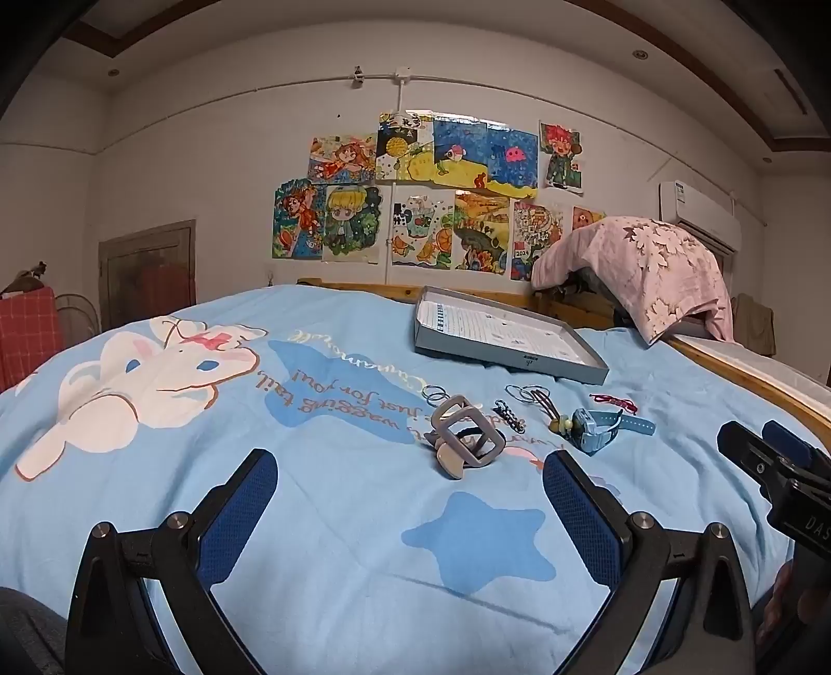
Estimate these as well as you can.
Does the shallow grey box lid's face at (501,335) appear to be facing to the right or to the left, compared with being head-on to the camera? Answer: right
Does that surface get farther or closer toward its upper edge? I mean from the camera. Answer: farther
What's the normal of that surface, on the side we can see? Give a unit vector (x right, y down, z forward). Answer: [0.22, -0.90, -0.37]
